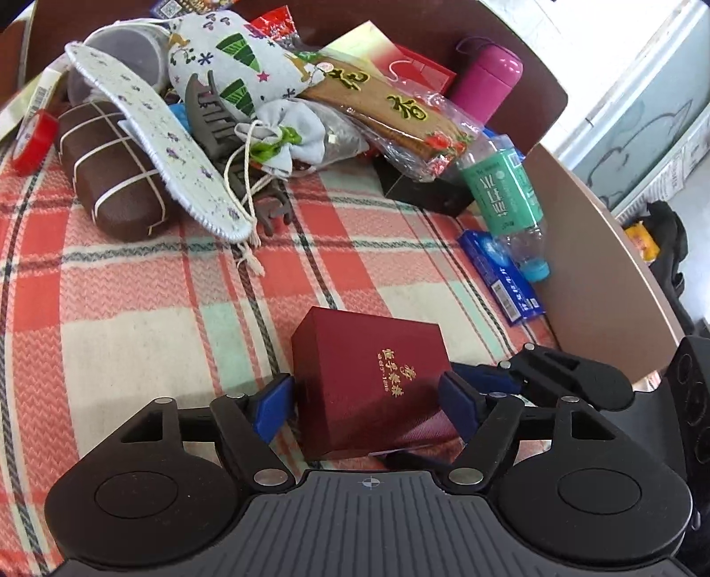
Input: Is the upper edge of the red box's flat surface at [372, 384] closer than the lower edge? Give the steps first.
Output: Normal (right, down, forward): (0.43, -0.53, -0.73)
Result: No
